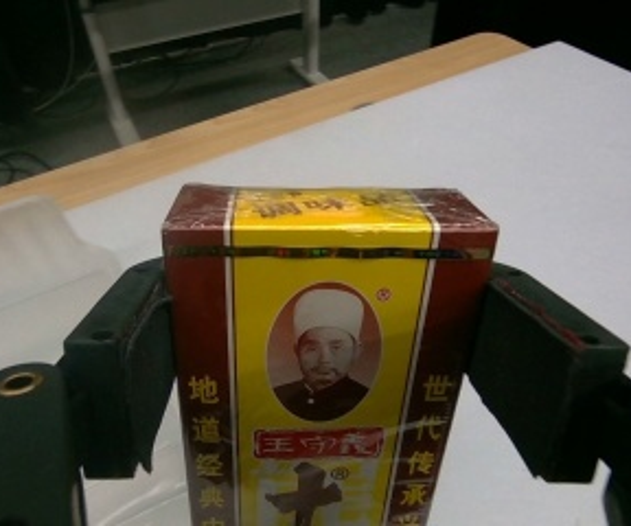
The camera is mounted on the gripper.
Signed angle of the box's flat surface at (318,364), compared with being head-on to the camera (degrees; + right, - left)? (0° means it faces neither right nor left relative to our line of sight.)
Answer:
7
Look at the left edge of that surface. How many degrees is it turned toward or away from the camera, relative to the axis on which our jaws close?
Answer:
Toward by 1°
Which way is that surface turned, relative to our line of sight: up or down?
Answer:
Down
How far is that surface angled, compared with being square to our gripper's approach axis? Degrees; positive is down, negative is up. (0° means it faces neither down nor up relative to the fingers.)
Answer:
7
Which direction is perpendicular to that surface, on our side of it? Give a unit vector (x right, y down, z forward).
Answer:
x=0.10, y=0.41, z=-0.91
